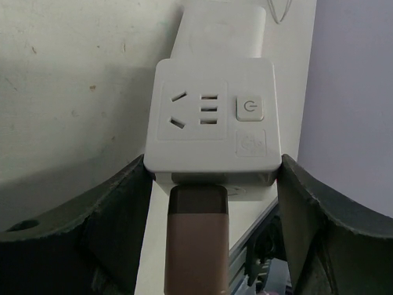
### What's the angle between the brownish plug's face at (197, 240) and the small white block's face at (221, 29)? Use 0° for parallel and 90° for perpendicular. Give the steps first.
Normal (right, down, forward): (-0.07, -0.35, -0.93)
Other normal: (-0.14, -0.41, -0.90)
Result: 5 degrees

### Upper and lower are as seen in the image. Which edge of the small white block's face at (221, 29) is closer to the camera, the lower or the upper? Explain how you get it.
Normal (right, down, forward): (-0.14, -0.41, -0.90)
Result: lower

